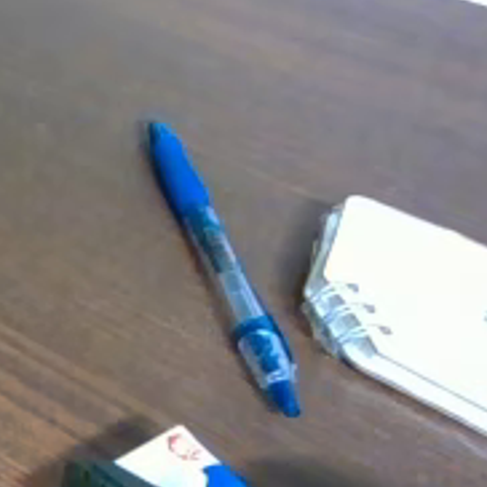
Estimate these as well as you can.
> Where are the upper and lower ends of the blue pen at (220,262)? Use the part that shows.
(151,124) and (297,415)
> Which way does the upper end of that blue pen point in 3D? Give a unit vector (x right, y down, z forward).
(-0.32, -0.73, 0.61)
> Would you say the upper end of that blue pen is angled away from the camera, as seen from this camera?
yep
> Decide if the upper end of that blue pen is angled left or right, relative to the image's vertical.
left
